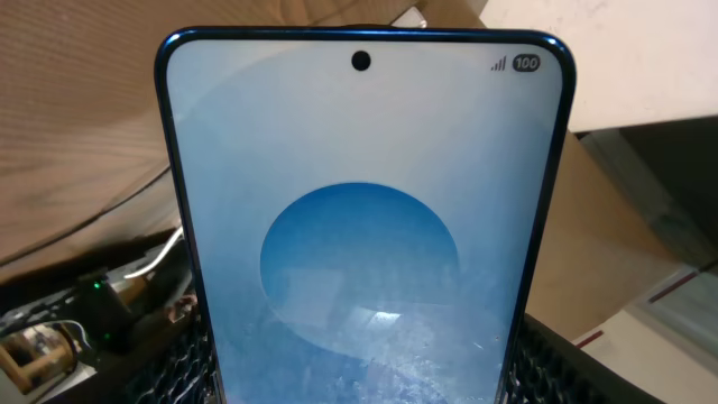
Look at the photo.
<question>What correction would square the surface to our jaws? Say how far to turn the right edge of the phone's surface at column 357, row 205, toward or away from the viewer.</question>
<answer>turn it away from the viewer by 2°</answer>
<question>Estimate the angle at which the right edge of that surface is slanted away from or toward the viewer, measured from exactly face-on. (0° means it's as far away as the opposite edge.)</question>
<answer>toward the viewer by 3°</answer>
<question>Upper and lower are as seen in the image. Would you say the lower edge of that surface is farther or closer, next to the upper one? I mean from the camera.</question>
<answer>farther</answer>
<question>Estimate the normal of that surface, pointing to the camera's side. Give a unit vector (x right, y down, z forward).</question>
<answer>(-0.04, 0.35, -0.94)</answer>
